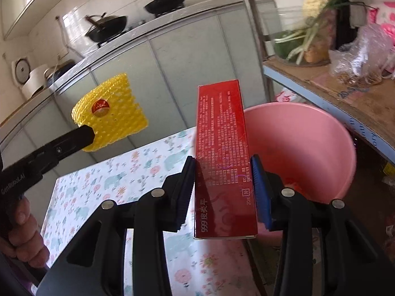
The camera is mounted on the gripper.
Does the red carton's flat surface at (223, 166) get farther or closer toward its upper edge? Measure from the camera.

farther

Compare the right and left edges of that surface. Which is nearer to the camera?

right

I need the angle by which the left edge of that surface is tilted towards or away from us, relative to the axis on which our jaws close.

away by 10 deg

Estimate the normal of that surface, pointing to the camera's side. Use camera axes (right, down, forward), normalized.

(-0.29, -0.45, -0.85)

